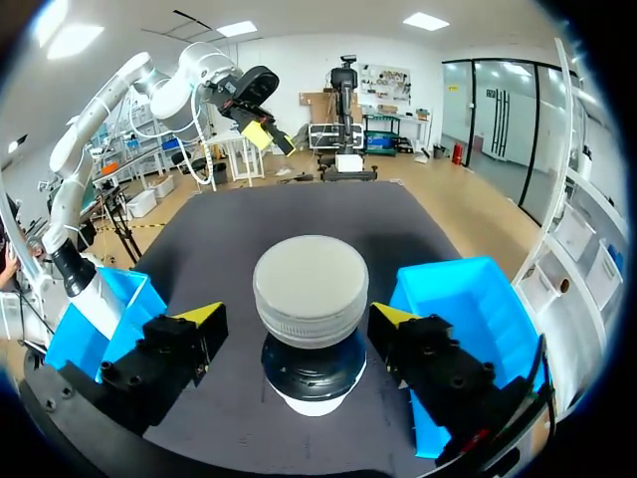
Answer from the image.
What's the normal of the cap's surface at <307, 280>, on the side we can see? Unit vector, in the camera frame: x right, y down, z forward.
(-0.02, -0.68, -0.73)
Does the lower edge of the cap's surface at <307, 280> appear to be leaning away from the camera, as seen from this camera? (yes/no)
No.
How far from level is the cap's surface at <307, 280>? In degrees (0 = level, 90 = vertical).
9°.
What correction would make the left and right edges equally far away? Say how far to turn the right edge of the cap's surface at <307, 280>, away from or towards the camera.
Turn it 4° away from the camera.
